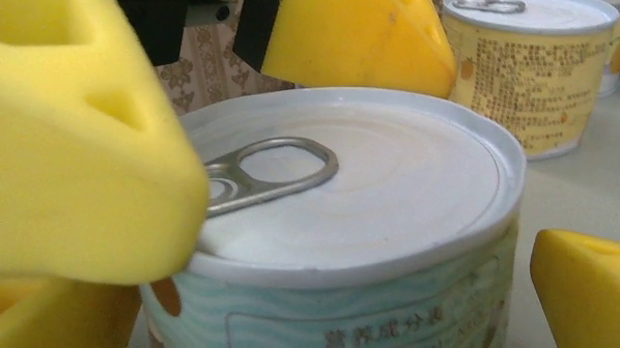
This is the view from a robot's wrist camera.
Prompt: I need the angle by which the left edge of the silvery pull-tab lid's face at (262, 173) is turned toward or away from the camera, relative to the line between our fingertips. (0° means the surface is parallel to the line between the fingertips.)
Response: Toward by 4°.

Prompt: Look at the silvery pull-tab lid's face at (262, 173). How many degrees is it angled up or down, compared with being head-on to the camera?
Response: Up by 57°.

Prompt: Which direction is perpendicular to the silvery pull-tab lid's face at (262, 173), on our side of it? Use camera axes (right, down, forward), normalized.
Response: (0.03, -0.84, -0.54)

